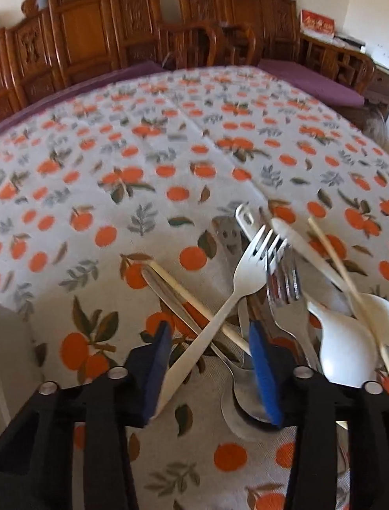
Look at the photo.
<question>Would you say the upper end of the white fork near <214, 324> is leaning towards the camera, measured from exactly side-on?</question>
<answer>no</answer>
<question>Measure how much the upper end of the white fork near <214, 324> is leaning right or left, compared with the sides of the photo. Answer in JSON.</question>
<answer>{"direction": "right", "degrees": 36}</answer>
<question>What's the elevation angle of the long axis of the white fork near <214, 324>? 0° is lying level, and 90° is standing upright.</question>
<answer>6°</answer>
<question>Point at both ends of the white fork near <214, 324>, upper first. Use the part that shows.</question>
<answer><276, 233> and <149, 411></answer>
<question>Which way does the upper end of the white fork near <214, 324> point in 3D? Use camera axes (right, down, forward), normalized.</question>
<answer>x=0.60, y=-0.74, z=0.32</answer>
